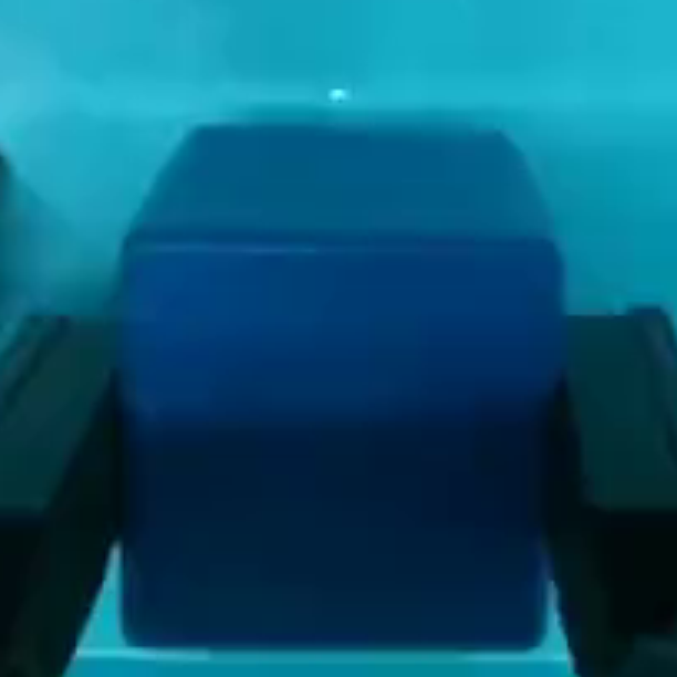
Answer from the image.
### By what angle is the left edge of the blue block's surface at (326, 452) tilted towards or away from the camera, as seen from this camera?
2° away from the camera

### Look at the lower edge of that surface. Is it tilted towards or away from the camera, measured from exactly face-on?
Away from the camera

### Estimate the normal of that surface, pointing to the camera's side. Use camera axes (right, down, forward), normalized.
[-0.02, 0.37, -0.93]

